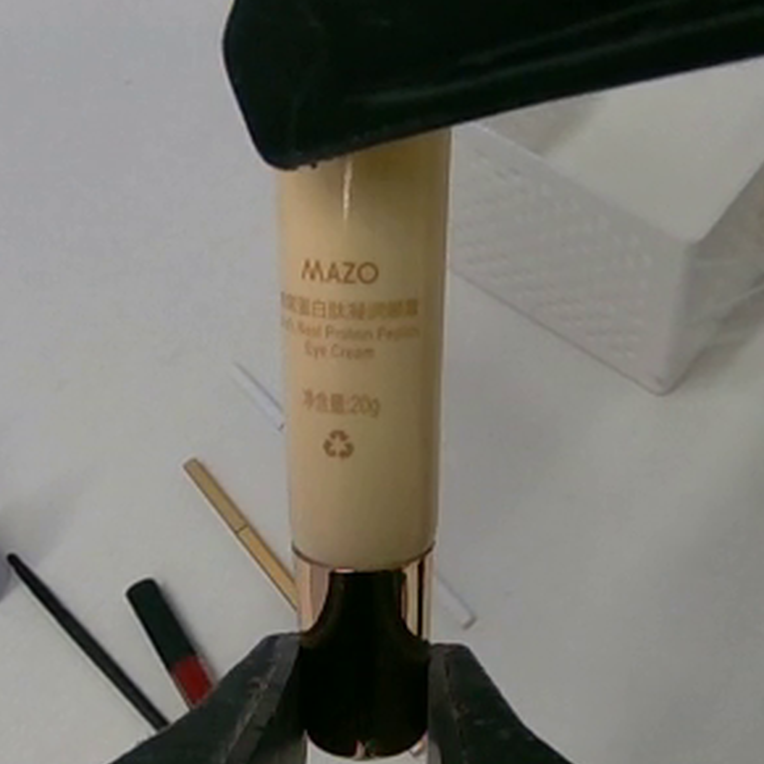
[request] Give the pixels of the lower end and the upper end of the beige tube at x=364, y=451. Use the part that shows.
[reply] x=365, y=754 and x=364, y=133
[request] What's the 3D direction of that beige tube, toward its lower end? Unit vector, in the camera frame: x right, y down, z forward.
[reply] x=-0.01, y=0.96, z=0.29
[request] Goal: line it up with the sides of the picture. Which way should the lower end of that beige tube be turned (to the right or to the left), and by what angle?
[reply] 0 deg
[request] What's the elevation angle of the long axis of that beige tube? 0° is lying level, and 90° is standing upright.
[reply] 46 deg
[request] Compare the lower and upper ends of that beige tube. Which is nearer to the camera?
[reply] The upper end
